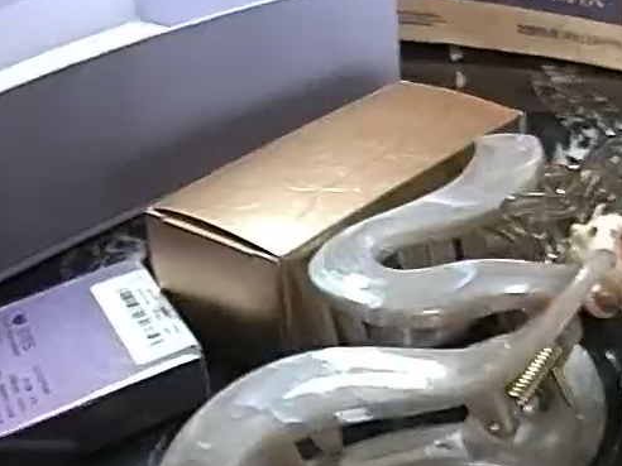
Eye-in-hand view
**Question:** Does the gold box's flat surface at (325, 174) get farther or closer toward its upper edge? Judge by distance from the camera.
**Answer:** Farther.

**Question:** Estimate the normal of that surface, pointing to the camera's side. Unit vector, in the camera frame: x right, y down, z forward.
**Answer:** [-0.08, -0.85, -0.52]

